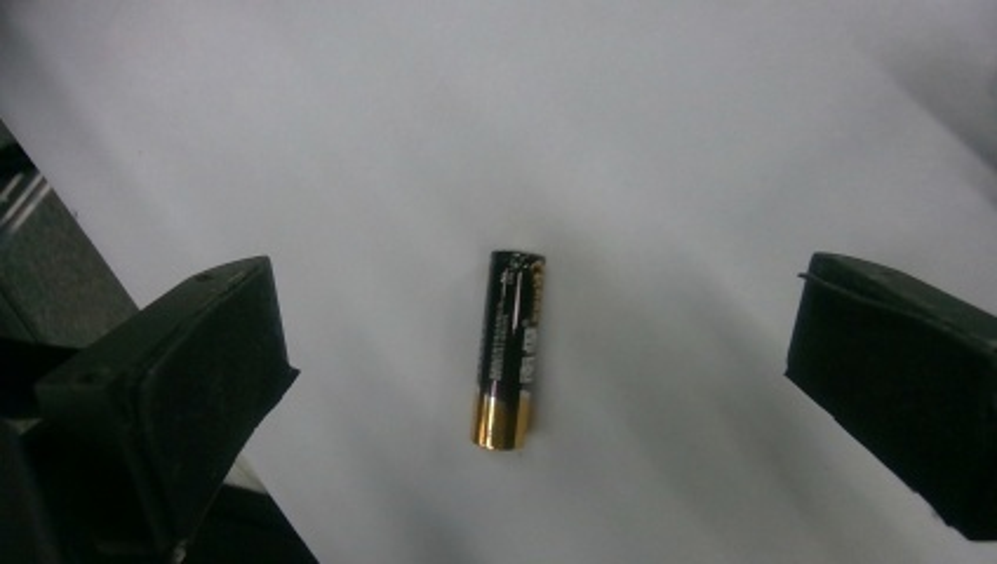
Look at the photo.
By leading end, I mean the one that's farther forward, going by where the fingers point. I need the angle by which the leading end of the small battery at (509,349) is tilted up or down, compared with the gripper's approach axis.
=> up by 74°
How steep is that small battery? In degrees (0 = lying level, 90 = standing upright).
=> 1°
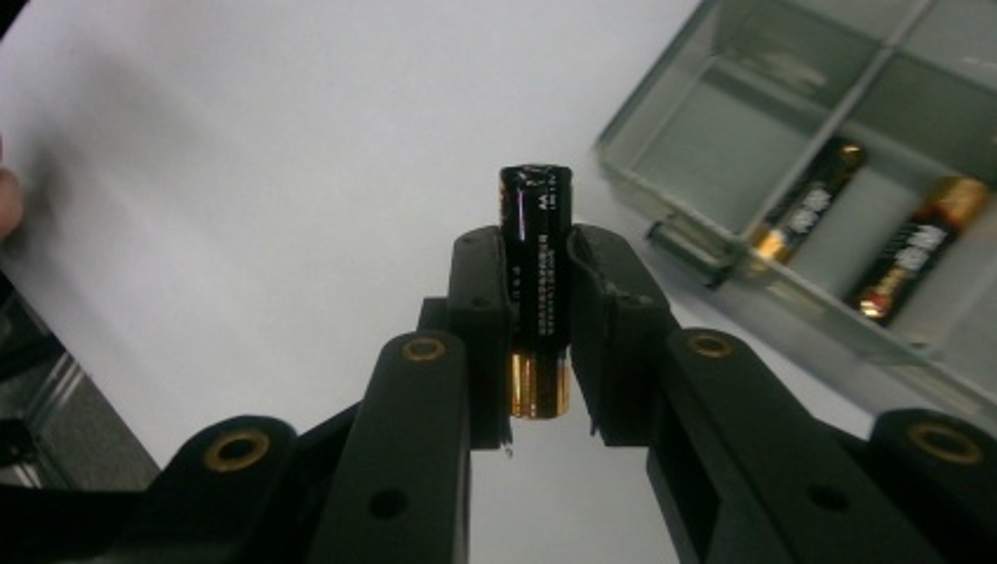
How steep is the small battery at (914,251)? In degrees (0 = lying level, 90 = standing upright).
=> 3°
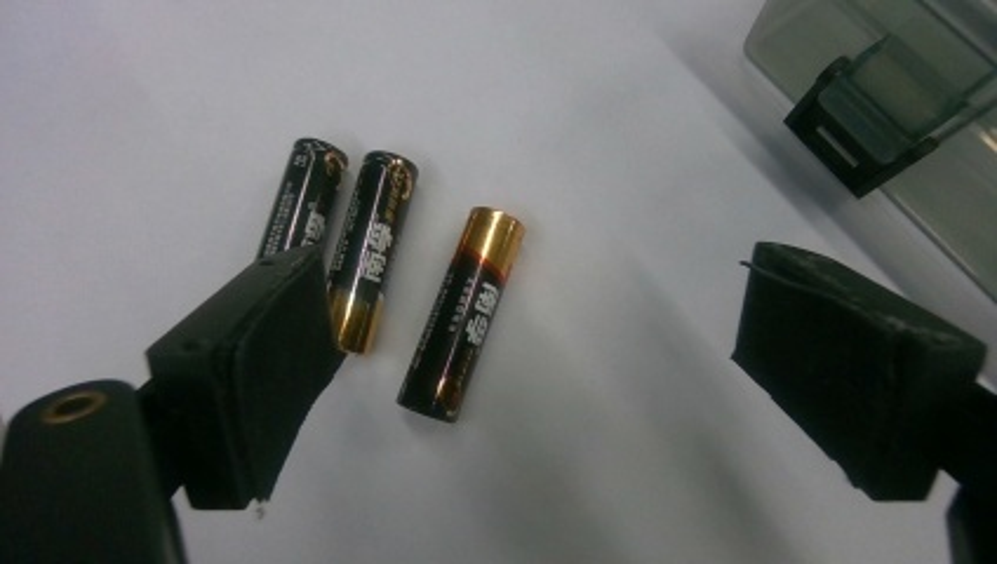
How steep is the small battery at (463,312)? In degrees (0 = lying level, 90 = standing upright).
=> 2°
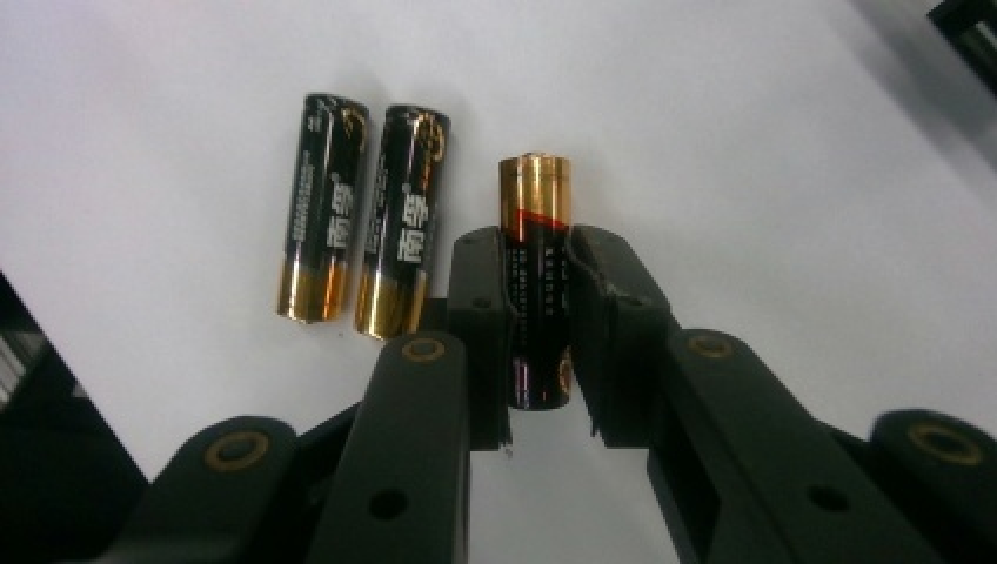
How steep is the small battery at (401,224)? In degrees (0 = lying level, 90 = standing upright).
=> 2°
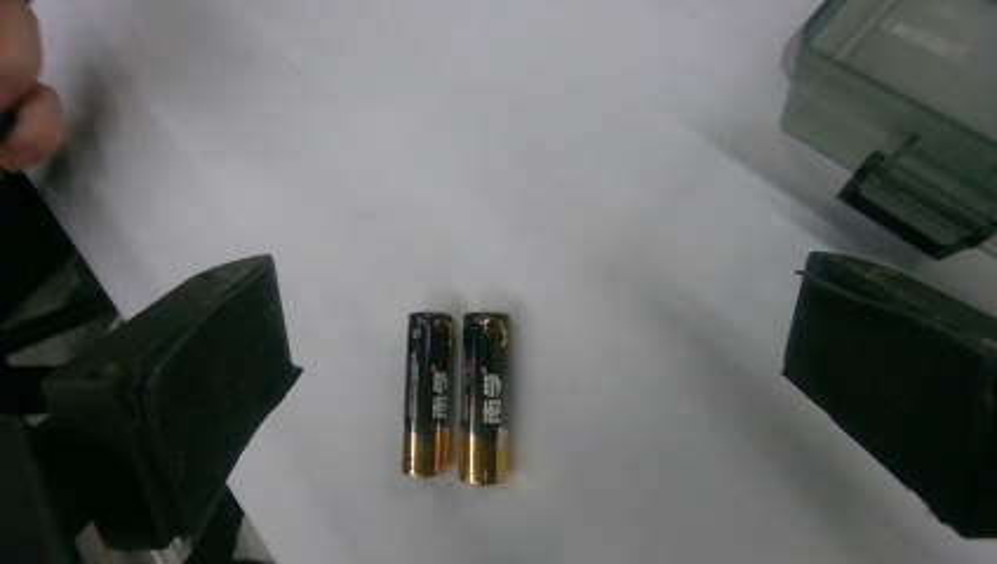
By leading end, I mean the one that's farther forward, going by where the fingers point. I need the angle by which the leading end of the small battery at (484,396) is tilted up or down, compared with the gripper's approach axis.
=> up by 66°
